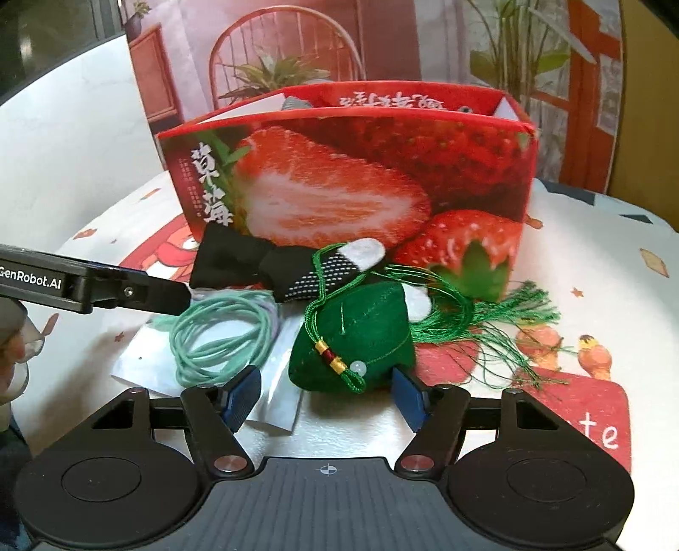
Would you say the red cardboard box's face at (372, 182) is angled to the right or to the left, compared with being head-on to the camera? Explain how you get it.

Normal (right, down, forward): (-0.41, 0.60, -0.69)
Result: Left.

